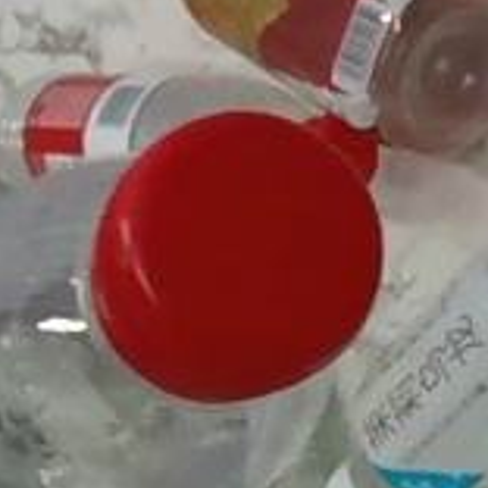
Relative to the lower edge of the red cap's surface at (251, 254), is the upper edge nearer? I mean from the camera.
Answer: no
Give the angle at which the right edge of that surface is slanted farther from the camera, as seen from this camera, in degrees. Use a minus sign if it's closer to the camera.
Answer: 12
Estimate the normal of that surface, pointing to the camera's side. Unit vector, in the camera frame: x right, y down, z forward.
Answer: x=0.21, y=-0.17, z=-0.96
